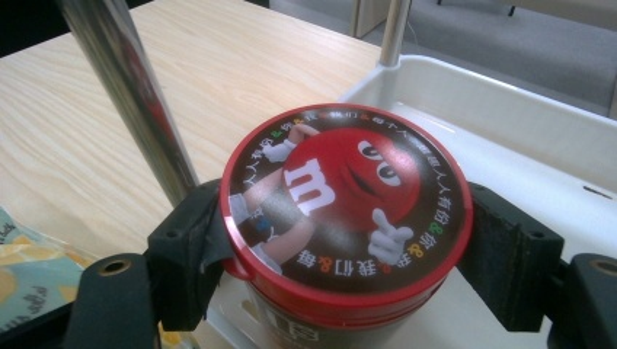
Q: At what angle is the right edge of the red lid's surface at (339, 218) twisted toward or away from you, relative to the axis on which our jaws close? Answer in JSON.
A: {"direction": "away", "degrees": 1}
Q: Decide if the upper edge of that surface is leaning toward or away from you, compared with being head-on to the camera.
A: Away
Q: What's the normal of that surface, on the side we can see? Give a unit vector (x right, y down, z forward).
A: [0.03, -0.60, -0.80]
